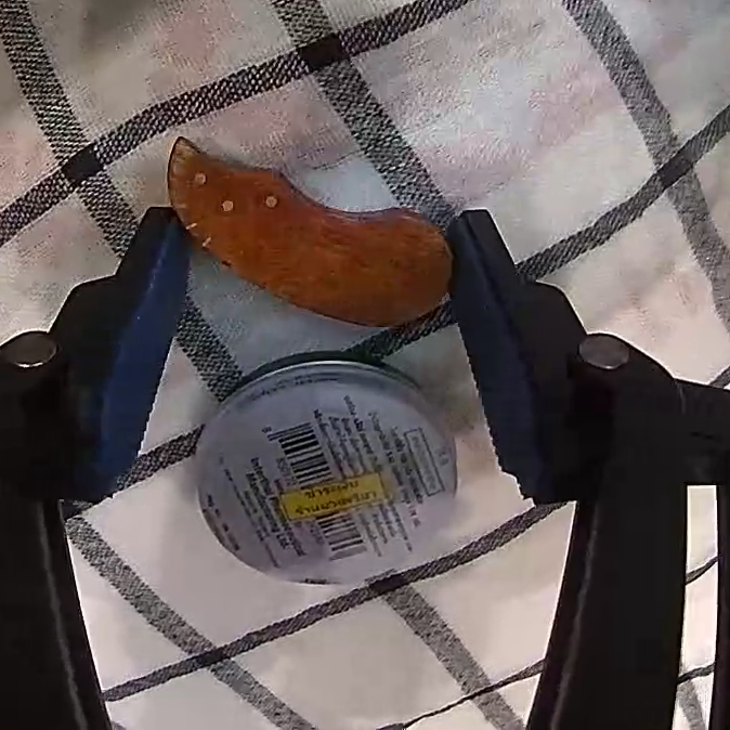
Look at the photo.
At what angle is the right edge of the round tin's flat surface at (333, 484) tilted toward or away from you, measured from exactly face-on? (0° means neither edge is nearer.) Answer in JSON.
{"direction": "away", "degrees": 5}
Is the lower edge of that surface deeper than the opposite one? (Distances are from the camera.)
Yes.
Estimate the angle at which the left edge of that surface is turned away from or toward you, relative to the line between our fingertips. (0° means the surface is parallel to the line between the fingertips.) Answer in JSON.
{"direction": "toward", "degrees": 2}
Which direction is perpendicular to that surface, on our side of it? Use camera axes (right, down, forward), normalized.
(0.12, 0.37, -0.92)
